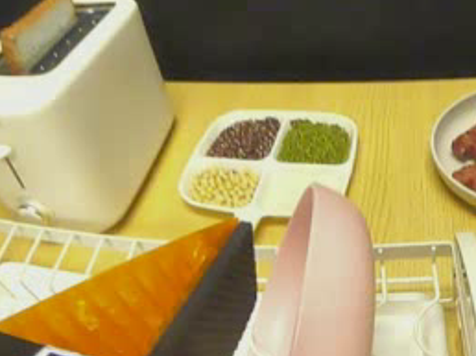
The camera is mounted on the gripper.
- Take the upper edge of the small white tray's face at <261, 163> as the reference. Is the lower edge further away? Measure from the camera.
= No
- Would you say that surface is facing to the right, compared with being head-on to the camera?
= No
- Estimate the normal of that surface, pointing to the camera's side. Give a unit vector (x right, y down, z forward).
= (-0.18, -0.74, -0.65)
